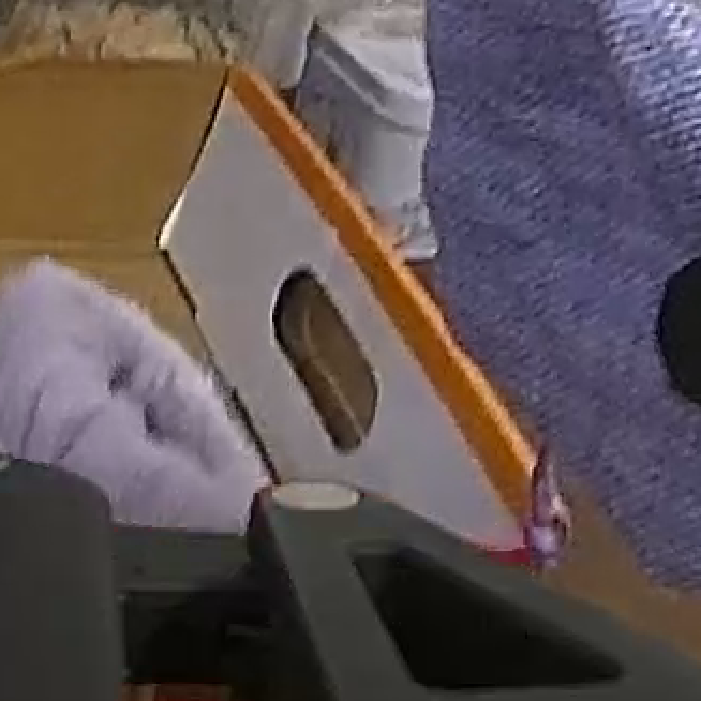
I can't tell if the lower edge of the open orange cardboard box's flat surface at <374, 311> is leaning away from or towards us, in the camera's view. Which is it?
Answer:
towards
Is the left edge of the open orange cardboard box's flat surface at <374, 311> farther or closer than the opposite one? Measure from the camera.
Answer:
farther
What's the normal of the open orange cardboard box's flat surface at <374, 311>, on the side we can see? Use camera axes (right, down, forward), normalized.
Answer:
[-0.84, -0.12, -0.53]
